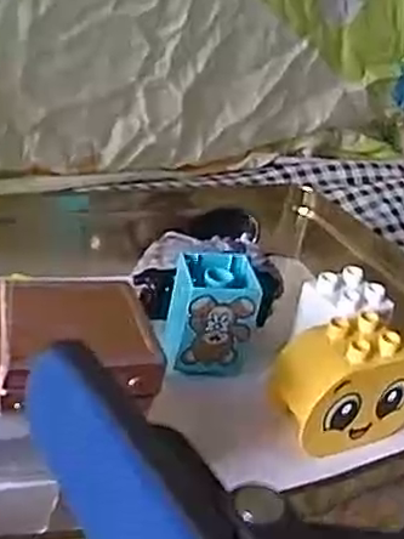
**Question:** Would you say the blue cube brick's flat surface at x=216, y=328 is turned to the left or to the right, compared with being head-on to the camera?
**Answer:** Right

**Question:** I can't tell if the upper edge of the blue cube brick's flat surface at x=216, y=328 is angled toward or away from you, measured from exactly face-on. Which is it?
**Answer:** Toward

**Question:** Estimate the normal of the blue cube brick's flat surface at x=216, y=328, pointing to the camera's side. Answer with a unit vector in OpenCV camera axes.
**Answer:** x=0.20, y=0.47, z=-0.86

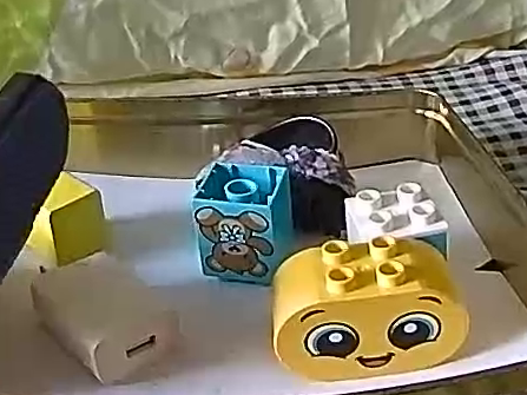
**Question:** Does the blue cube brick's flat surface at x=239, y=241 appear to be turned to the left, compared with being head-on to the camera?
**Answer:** Yes

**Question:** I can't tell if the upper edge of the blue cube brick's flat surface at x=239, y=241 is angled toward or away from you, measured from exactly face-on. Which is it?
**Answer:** Toward

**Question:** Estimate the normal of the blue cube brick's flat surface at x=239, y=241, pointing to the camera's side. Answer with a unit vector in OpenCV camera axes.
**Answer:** x=-0.22, y=0.51, z=-0.83

